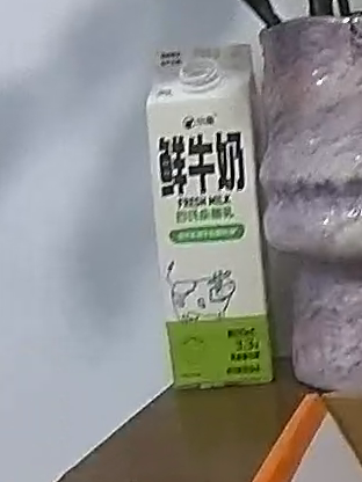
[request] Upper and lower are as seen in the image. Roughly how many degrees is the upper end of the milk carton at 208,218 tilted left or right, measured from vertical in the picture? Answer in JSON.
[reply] {"direction": "left", "degrees": 6}
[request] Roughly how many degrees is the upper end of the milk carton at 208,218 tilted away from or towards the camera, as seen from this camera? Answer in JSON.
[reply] {"direction": "towards", "degrees": 5}
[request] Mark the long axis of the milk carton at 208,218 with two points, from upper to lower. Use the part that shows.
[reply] 194,50 and 230,386
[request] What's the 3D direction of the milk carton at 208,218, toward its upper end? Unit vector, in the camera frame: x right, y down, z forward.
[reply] x=-0.13, y=-0.99, z=-0.11
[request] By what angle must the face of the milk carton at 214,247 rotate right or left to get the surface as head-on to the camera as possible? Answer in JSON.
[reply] {"turn": "right", "degrees": 9}
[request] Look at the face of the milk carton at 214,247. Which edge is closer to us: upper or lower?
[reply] Upper
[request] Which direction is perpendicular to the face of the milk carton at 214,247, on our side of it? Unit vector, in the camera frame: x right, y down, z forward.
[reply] x=-0.19, y=0.14, z=-0.97
